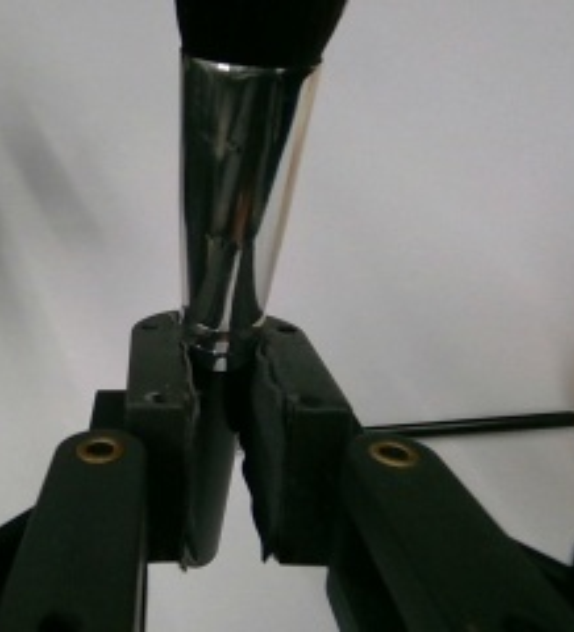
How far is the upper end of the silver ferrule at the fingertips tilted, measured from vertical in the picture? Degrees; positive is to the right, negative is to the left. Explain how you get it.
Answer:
Ends: upper [249, 59]; lower [219, 370]
Result: 6
